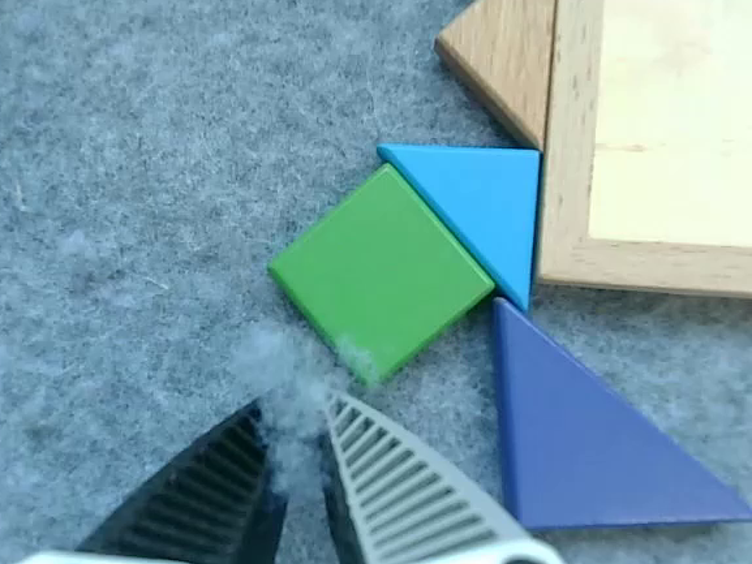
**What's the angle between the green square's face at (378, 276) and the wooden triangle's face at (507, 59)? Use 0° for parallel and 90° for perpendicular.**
6°.

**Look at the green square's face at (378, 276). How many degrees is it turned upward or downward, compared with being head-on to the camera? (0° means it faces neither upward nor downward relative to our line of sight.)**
Up by 8°.

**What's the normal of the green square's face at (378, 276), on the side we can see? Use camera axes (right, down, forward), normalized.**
[-0.01, -0.13, -0.99]

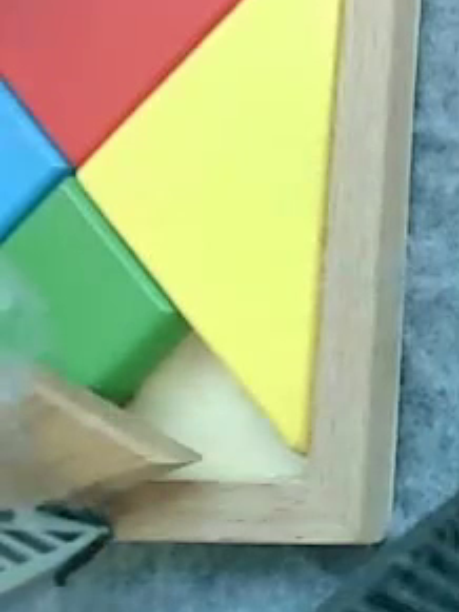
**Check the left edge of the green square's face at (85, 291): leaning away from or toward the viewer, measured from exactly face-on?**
Away.

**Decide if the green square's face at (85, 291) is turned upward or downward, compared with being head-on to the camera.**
Up.

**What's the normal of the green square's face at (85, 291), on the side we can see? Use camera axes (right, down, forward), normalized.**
[-0.61, -0.15, -0.78]

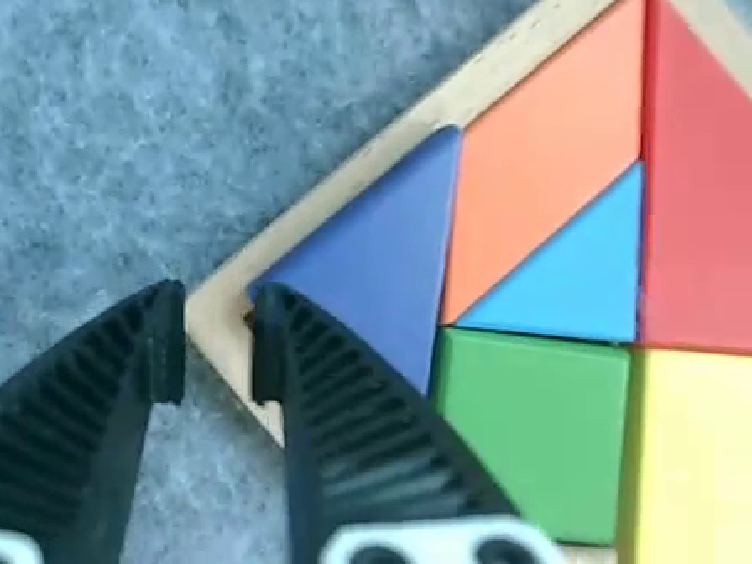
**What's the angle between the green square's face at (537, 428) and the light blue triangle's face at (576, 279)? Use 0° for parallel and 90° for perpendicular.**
3°.

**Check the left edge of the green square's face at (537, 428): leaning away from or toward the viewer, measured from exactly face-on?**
Toward.

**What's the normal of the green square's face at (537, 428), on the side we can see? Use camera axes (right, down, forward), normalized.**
[0.22, 0.11, -0.97]

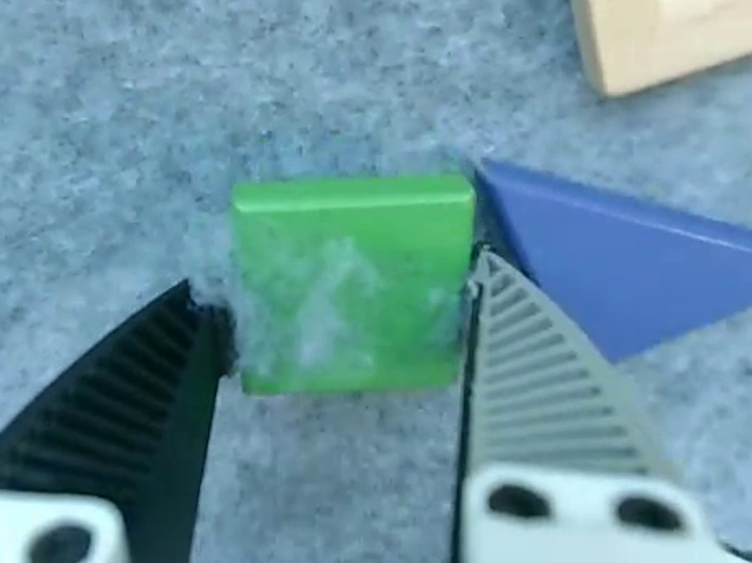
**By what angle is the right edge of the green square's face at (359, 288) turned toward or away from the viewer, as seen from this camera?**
Away by 7°.

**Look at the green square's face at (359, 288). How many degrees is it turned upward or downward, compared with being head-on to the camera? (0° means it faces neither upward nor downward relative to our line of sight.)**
Down by 30°.

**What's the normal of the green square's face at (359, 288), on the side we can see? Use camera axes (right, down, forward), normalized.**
[0.12, 0.50, -0.86]

